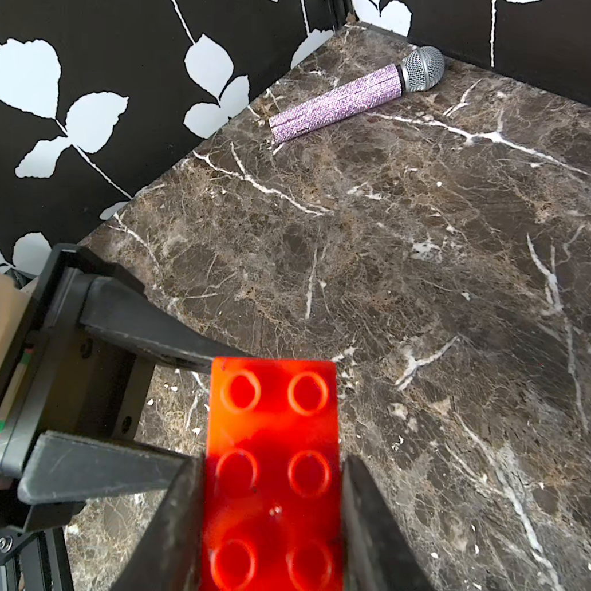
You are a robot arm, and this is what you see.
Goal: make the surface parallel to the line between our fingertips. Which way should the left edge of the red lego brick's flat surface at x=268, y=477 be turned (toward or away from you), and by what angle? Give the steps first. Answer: Normal (right, down, forward): x=0.06, y=-0.33, z=-0.94
Line between the fingertips: x=1.00, y=0.00, z=0.07
Result: Turn it 1 deg toward me
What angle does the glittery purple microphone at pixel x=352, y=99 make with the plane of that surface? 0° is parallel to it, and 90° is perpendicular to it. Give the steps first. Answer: Ends: right x=444, y=60; left x=272, y=134
Axis, left to right (right, down, forward): x=0.93, y=-0.25, z=-0.25
Other normal: x=0.06, y=-0.33, z=-0.94
Result: 22 deg
